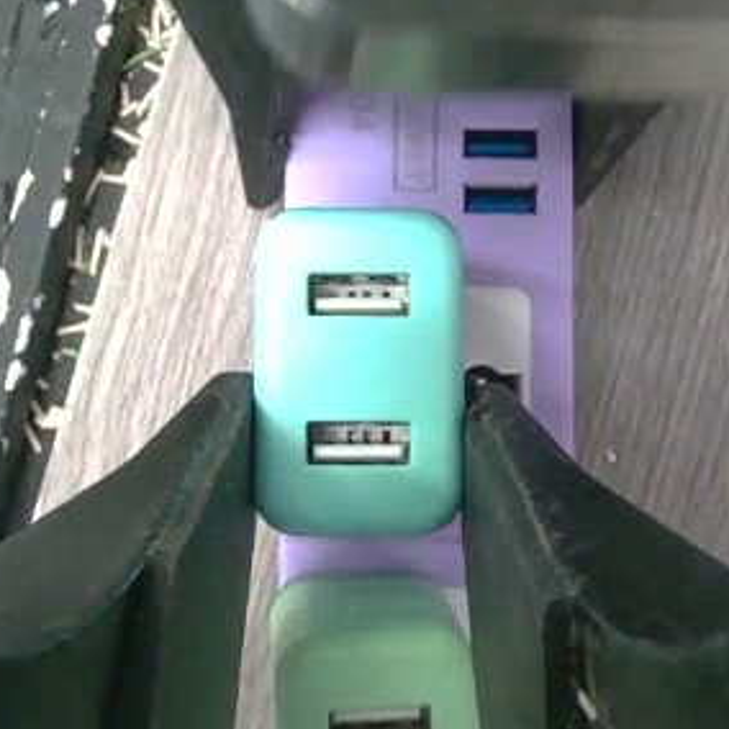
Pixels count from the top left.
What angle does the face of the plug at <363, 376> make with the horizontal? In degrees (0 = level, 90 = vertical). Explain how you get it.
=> Normal (right, down, forward): [-0.02, -0.04, -1.00]
Up: [-0.02, 0.07, -1.00]
Result: 6 degrees.
